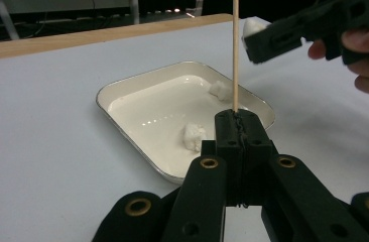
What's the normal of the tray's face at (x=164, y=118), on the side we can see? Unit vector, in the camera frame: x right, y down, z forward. x=0.06, y=-0.73, z=-0.68
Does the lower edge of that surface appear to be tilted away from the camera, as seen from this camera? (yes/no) no
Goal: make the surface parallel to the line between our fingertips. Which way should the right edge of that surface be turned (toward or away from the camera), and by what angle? turn it toward the camera by 9°
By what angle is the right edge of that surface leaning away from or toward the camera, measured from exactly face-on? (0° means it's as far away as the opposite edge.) 0°
